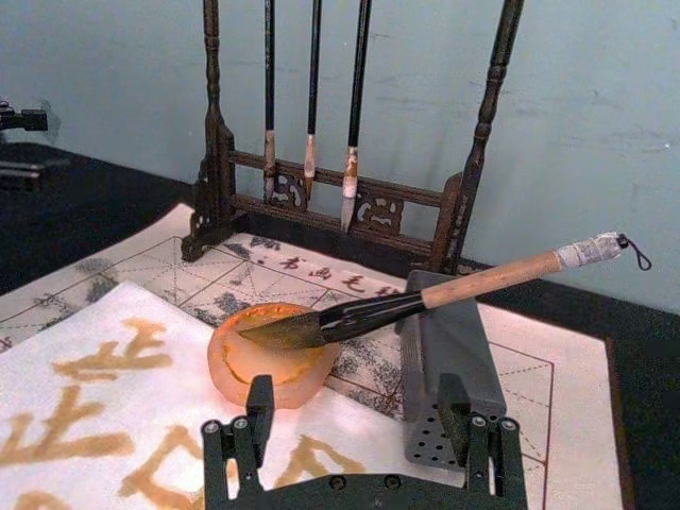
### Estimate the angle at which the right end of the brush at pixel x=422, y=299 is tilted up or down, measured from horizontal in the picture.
16 deg up

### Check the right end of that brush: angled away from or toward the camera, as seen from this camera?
toward the camera

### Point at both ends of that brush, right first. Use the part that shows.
x=627, y=241 and x=243, y=349

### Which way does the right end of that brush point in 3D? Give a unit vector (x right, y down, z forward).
[0.89, -0.31, -0.35]

